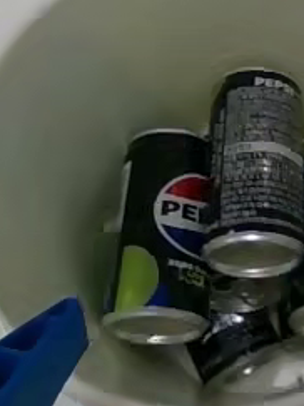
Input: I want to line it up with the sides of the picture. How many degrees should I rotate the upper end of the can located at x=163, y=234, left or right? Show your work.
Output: Ends: upper x=171, y=129; lower x=154, y=343
Result: turn it left by 5°
